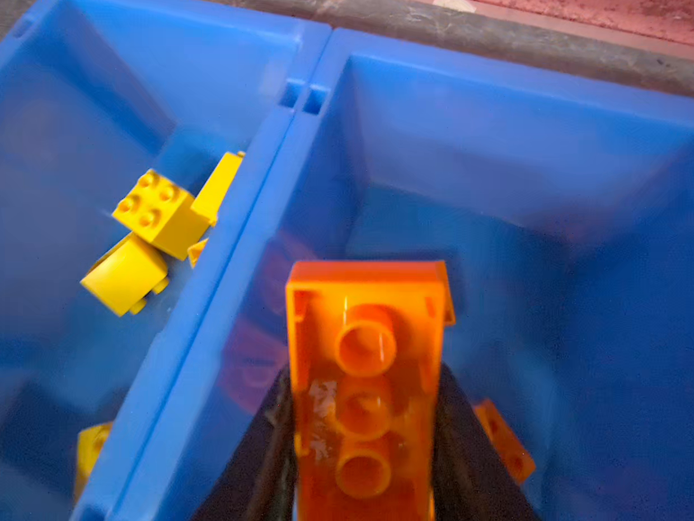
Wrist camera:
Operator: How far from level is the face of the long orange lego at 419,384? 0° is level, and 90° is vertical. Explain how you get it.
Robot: Normal (right, down, forward): x=-0.03, y=0.33, z=-0.94
Up: x=-0.11, y=-0.25, z=-0.96
Result: 34°.
